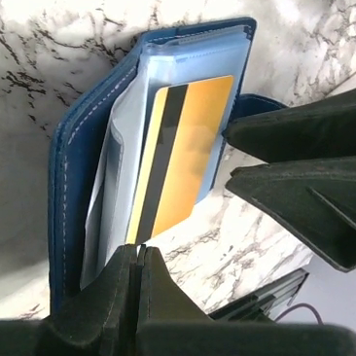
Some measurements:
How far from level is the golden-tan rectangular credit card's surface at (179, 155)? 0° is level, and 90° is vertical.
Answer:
2°
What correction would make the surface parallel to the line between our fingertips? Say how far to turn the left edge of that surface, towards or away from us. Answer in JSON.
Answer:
{"turn": "away", "degrees": 47}
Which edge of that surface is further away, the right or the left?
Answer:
Right
